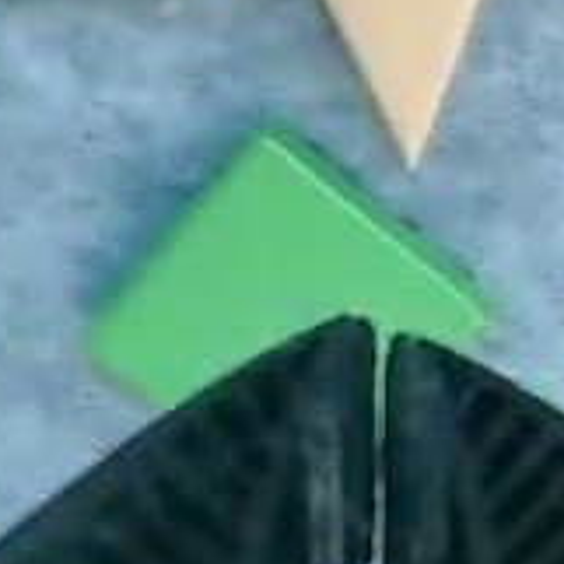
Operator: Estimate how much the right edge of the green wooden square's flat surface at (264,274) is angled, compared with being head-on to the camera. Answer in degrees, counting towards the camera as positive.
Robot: 5
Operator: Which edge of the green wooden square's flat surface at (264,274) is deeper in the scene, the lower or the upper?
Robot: Lower.
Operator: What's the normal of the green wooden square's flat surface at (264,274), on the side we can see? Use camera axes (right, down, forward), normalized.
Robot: [-0.07, 0.36, -0.93]
